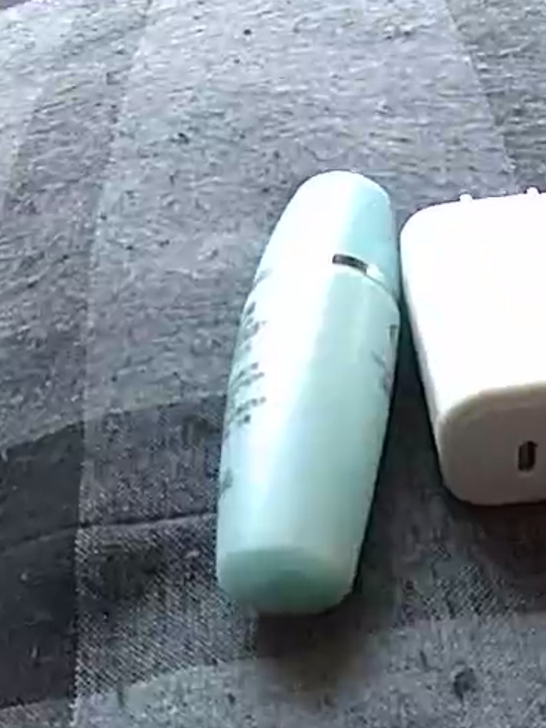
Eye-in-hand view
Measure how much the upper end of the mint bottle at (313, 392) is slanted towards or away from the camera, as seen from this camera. 40° away
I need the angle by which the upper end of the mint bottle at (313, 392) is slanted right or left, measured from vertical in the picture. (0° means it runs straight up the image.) 9° right
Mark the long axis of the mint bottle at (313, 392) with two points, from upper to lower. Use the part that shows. (352, 172) and (282, 616)
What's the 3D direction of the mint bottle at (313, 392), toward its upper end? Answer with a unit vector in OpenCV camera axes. [0.13, -0.77, 0.62]
